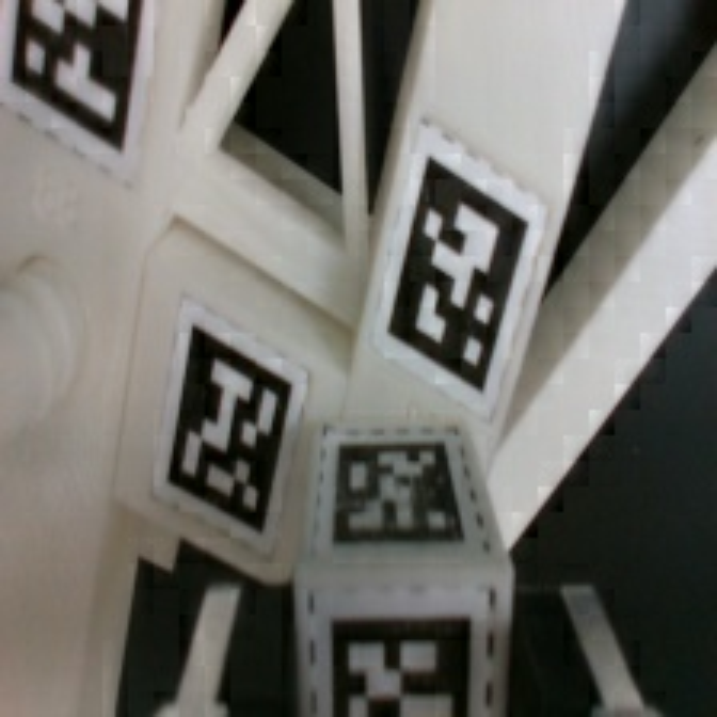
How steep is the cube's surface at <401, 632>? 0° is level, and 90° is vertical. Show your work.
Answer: Normal (right, down, forward): (0.02, 0.38, -0.93)
Up: (-0.01, 0.34, -0.94)
Result: 3°
